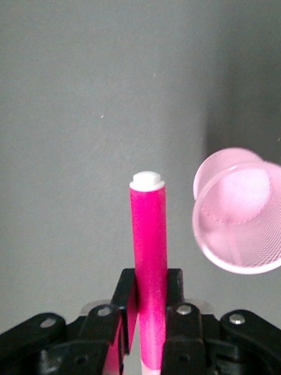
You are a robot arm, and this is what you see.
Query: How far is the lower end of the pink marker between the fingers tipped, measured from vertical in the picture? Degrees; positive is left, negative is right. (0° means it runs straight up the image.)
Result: -1
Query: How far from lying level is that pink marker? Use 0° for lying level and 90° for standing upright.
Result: 4°
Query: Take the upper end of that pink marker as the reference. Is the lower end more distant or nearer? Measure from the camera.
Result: more distant
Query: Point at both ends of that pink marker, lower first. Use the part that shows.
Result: x=153, y=374 and x=149, y=171
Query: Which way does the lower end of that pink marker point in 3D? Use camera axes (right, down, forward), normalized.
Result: (0.03, 0.98, 0.19)
